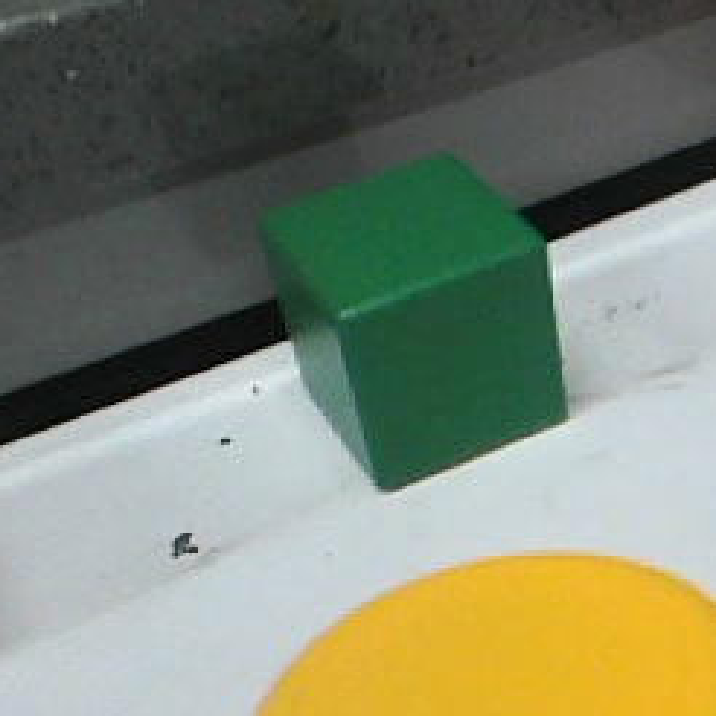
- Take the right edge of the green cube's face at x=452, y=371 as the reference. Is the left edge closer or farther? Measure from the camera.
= Closer.
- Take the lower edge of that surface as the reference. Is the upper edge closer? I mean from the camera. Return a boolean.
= True
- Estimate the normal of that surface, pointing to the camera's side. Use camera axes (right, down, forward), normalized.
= [0.34, 0.48, -0.81]
